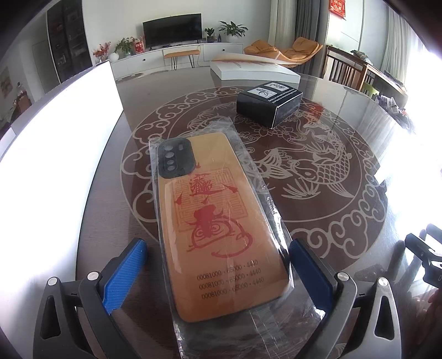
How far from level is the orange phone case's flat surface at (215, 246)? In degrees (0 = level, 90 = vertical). 1°
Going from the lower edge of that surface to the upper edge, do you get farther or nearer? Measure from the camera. farther
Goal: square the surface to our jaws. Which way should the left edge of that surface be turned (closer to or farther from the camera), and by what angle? turn it 1° closer to the camera
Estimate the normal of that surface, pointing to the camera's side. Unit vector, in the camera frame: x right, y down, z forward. x=0.01, y=-0.65, z=-0.76
